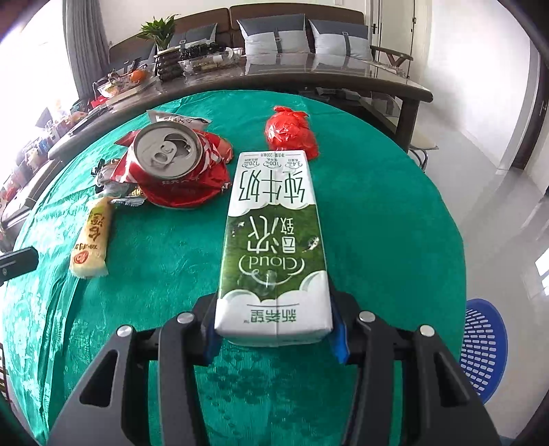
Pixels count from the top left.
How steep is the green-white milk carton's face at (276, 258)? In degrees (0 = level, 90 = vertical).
1°.
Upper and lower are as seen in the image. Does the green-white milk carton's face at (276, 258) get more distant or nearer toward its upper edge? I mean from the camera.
More distant.
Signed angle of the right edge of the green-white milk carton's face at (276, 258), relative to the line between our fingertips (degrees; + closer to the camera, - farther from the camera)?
1
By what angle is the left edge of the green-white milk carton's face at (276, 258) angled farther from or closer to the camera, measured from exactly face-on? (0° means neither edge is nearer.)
0°.
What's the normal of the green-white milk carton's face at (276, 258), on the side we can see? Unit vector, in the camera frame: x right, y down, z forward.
(-0.01, -0.63, -0.78)
